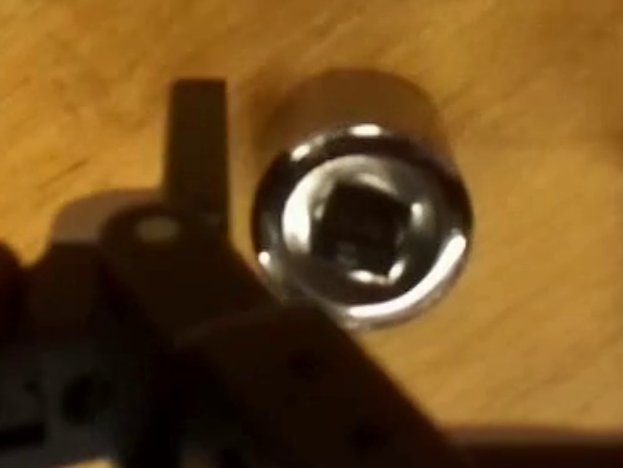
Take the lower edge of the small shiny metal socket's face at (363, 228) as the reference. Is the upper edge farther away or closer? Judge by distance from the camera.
closer
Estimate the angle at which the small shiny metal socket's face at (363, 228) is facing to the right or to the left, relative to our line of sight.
5 degrees right
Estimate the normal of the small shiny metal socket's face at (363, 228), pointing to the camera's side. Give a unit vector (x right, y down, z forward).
x=0.04, y=0.22, z=-0.97
